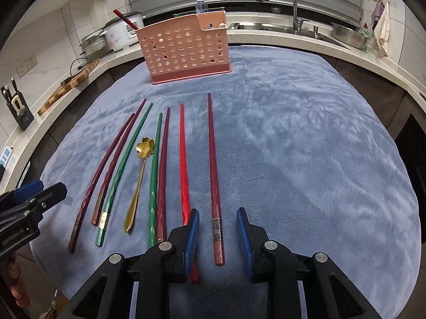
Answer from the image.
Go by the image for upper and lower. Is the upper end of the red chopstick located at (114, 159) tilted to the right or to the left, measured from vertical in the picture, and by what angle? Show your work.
Ends: upper (146, 98); lower (93, 224)
Result: 23 degrees right

